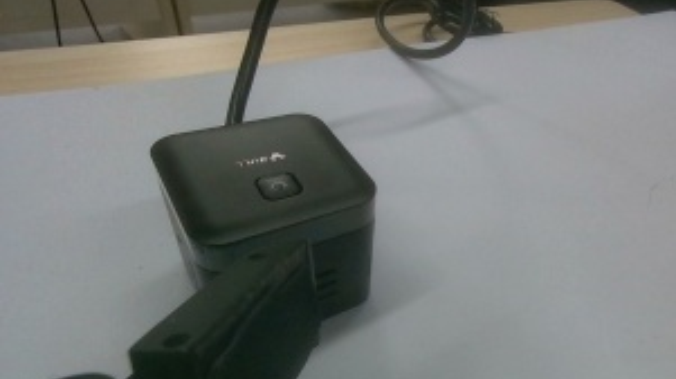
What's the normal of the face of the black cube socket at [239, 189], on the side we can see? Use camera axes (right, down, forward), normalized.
[-0.02, -0.77, -0.64]
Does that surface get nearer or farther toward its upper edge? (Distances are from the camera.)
farther
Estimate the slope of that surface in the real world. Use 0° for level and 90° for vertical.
1°
